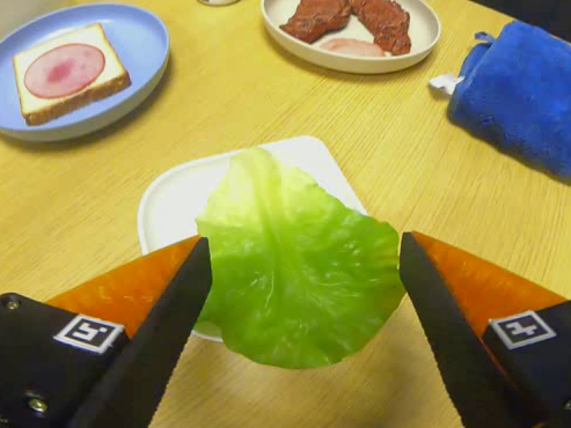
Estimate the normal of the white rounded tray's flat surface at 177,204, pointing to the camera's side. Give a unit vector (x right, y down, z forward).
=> x=0.19, y=-0.43, z=-0.88
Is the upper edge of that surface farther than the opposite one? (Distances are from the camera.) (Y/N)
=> Y
